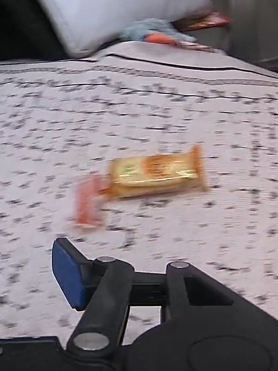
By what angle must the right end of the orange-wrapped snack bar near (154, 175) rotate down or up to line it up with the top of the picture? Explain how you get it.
Ends: right (204, 167); left (104, 182)
Result: turn it 9 deg down
